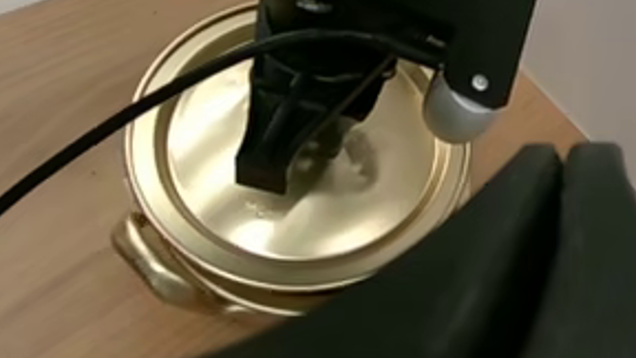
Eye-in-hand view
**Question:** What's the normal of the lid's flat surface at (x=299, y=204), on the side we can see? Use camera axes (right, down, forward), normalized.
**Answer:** x=0.23, y=-0.47, z=-0.85

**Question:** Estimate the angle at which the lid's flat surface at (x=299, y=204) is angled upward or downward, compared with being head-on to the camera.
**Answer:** 27° up

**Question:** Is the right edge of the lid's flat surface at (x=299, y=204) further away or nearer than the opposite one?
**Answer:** further away

